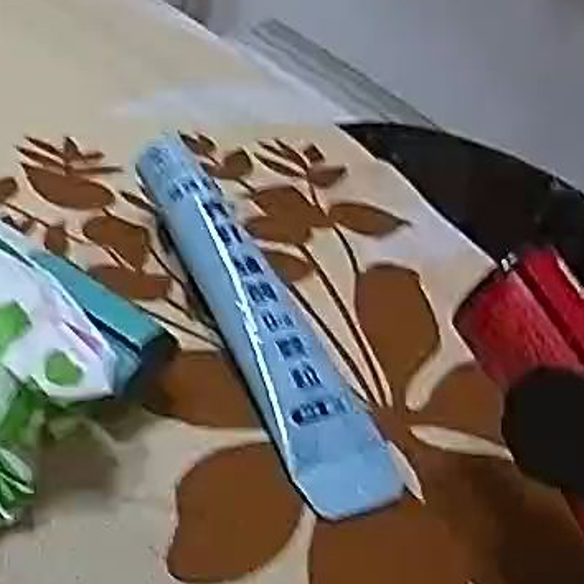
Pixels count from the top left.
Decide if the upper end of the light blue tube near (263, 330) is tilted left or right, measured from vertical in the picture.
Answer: Left.
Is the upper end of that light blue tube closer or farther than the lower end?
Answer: Farther.
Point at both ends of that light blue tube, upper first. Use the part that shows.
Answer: (146, 145) and (368, 522)
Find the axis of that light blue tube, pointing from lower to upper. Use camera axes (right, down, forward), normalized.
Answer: (-0.50, -0.79, 0.36)
